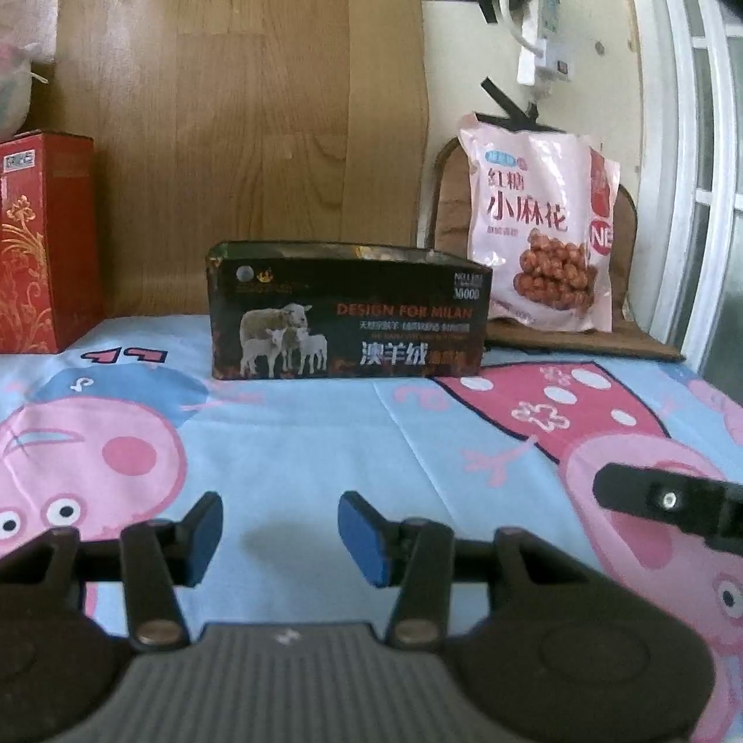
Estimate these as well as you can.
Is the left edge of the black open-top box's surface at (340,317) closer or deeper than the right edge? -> closer
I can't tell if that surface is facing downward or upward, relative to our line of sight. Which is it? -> downward
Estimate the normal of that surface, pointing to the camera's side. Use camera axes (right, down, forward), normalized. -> (0.26, 0.36, -0.90)
